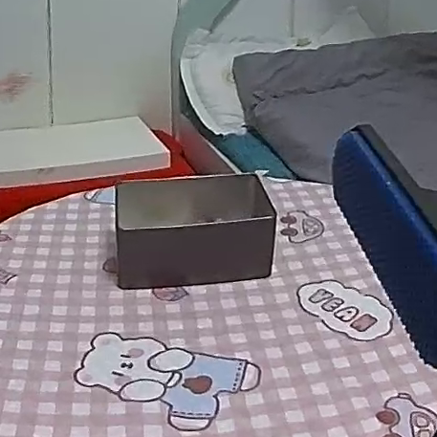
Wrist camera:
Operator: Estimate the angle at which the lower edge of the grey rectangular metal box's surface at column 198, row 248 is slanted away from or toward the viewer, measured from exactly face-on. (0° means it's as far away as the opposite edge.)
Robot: 33° away.
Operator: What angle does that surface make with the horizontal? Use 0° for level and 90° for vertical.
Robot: 90°.
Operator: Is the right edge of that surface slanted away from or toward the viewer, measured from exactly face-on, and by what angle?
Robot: 10° away.
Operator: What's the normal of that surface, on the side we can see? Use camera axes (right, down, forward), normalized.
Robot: x=0.18, y=0.50, z=-0.85
